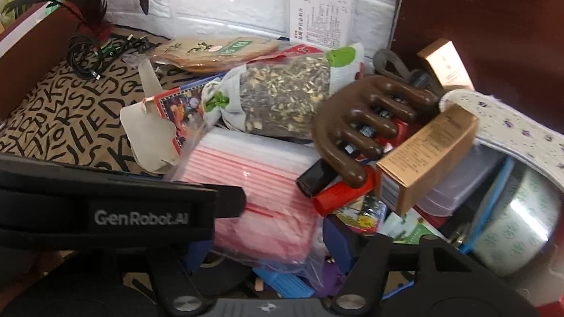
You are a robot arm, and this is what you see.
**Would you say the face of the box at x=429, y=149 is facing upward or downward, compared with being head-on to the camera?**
up

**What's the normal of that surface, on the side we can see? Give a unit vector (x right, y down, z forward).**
[-0.23, -0.61, -0.76]

